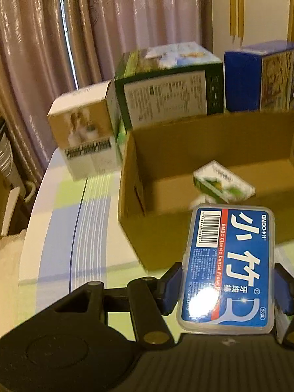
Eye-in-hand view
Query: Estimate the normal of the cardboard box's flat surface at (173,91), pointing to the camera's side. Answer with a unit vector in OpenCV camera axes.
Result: (0.07, 0.66, -0.75)
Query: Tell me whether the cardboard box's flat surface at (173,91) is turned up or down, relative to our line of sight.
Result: Down
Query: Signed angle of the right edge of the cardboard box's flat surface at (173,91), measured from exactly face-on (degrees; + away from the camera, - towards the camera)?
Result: 7
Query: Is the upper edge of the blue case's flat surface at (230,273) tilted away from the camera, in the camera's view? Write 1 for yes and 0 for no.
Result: 1
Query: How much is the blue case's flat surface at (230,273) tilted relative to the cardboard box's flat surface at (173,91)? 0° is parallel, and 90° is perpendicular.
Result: 81 degrees
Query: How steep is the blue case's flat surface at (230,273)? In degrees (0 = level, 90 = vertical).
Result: 9 degrees
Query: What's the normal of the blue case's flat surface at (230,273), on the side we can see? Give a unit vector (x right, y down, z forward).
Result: (-0.28, -0.59, -0.76)
